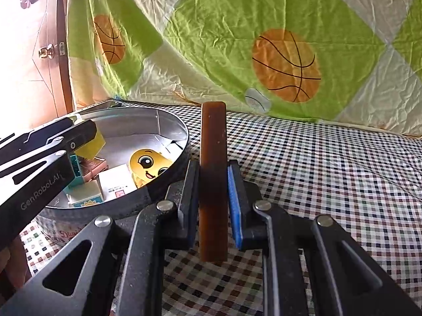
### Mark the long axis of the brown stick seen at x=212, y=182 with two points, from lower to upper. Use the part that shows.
x=212, y=262 and x=213, y=101

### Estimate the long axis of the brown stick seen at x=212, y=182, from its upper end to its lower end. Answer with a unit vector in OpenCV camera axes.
x=-0.01, y=0.97, z=-0.25

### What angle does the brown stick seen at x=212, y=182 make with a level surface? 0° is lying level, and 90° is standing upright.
42 deg

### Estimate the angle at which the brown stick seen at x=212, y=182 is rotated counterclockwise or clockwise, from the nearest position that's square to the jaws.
0 deg

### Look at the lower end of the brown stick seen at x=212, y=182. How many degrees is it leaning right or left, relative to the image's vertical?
0 deg

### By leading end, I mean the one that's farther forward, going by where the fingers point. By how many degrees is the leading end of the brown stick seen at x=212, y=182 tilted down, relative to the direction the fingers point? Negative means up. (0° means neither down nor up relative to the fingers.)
-48

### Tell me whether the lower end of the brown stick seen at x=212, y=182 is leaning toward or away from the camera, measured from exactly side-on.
toward

